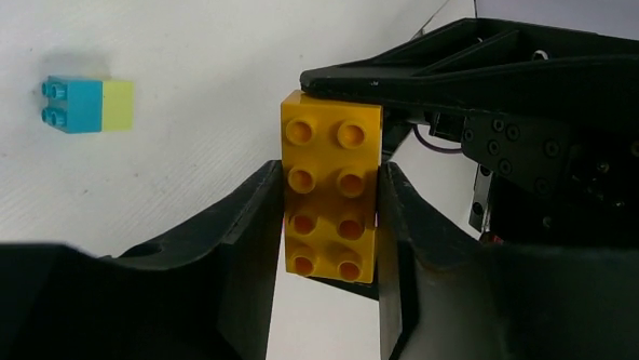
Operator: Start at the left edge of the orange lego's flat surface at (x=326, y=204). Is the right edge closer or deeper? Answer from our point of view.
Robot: Closer
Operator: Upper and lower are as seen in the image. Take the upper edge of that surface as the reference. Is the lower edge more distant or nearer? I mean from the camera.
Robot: More distant
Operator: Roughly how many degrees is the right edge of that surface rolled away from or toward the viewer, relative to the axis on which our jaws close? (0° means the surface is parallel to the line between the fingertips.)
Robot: Toward the viewer by 7 deg
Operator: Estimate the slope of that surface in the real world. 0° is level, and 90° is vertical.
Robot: 60 deg
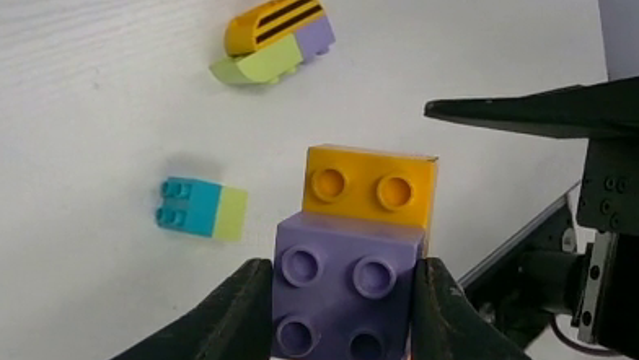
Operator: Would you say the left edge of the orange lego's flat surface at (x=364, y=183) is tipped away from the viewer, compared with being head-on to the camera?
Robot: Yes
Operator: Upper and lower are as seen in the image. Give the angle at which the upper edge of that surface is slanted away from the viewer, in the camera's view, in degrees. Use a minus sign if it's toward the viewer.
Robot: 3
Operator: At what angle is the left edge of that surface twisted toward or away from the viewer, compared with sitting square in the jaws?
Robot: Away from the viewer by 10 deg
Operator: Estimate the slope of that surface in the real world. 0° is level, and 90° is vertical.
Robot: 54 deg
